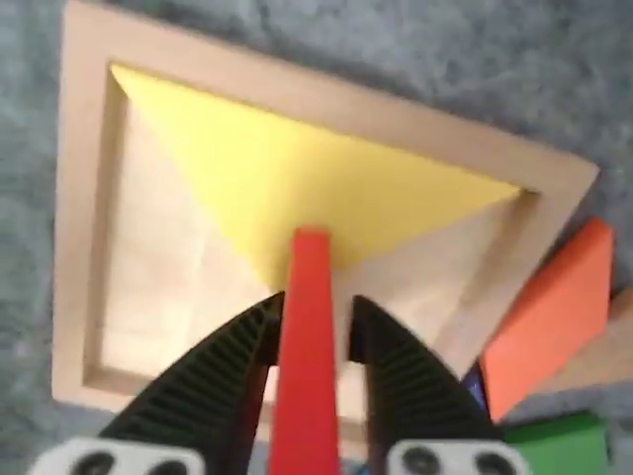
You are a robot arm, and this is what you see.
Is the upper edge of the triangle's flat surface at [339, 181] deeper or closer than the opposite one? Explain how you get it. Normal (right, down, forward): (0.03, 0.53, -0.85)
Result: Closer
